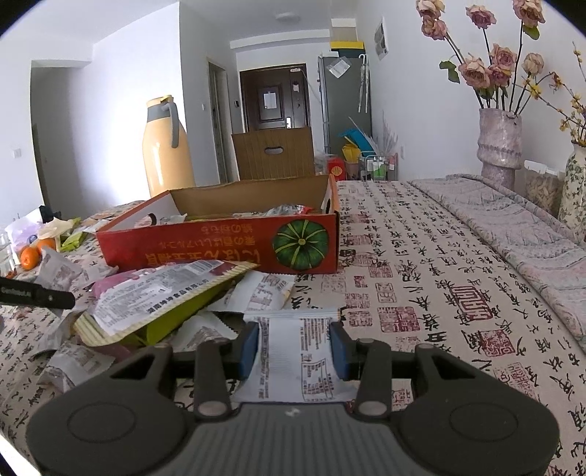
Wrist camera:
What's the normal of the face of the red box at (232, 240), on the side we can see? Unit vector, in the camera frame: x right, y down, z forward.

[-0.10, 0.43, -0.90]

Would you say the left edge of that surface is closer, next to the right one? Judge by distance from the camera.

no

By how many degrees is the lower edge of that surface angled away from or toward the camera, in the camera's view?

away from the camera by 27°

